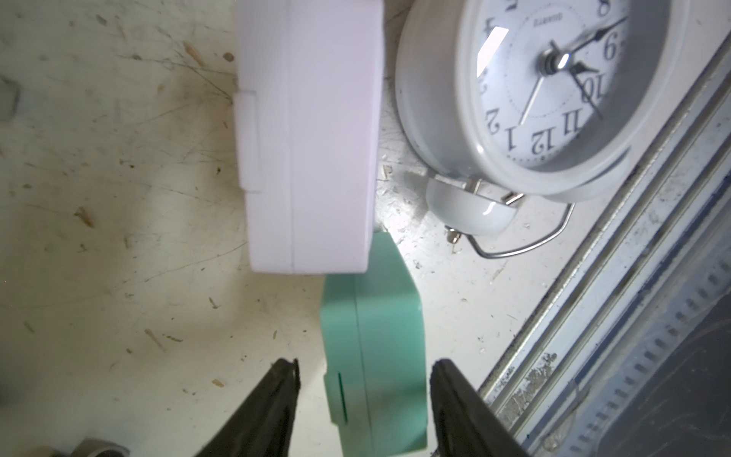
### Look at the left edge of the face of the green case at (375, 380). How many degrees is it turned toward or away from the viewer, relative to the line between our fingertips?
8 degrees toward.

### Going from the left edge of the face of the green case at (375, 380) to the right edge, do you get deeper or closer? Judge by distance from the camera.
Deeper.

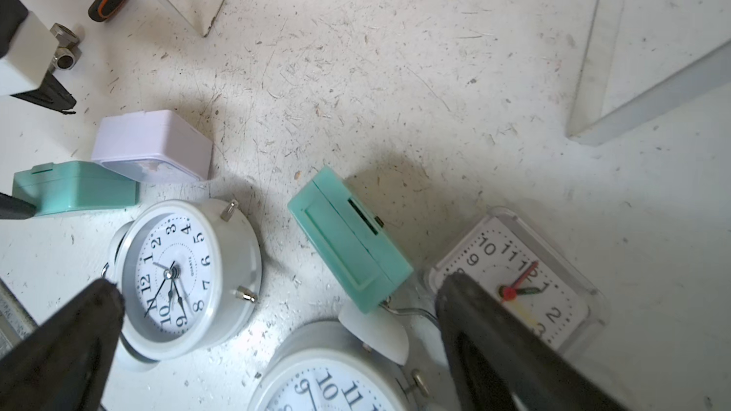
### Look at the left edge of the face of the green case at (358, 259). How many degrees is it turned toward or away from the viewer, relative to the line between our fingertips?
17 degrees away.

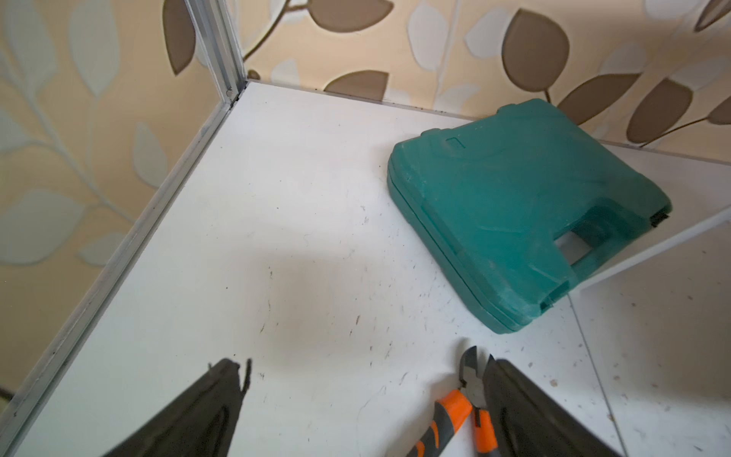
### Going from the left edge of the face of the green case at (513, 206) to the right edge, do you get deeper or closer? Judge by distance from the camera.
Deeper.

